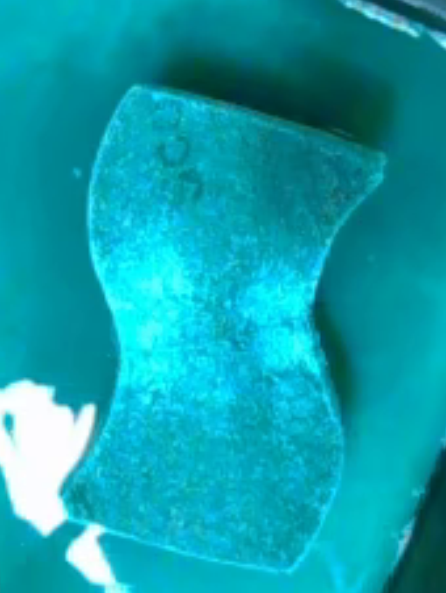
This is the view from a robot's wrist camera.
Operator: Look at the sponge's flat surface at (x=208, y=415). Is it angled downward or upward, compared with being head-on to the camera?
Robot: Down
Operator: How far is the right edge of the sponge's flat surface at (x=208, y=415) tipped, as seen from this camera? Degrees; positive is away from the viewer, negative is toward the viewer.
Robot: -4
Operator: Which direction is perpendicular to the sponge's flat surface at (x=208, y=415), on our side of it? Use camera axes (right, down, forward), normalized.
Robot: (-0.06, 0.13, -0.99)
